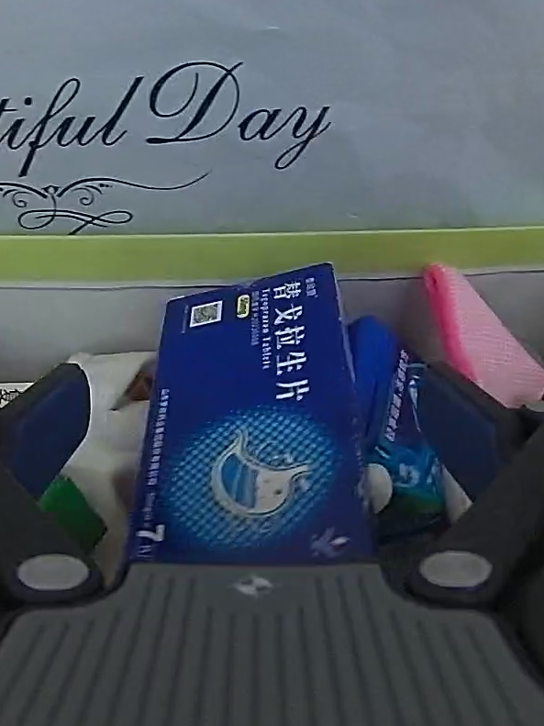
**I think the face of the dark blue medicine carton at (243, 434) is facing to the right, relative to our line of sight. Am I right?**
nope

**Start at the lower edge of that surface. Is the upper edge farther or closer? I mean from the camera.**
farther

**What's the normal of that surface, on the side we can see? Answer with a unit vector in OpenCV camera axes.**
(-0.25, -0.67, -0.70)

